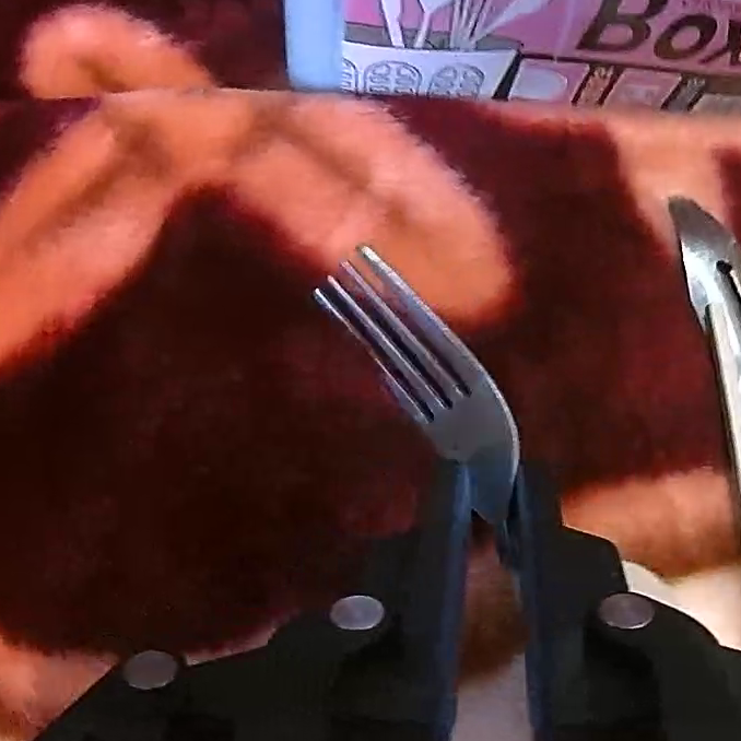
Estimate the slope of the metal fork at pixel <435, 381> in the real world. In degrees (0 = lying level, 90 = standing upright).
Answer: 9 degrees.
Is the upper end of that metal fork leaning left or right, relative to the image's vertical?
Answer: Left.
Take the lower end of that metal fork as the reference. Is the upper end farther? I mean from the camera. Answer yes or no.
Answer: Yes.
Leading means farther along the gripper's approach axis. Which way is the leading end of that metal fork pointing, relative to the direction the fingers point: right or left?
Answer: Left.
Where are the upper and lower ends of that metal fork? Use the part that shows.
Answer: <344, 257> and <529, 502>
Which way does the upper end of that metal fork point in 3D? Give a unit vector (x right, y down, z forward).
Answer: (-0.53, -0.75, 0.39)
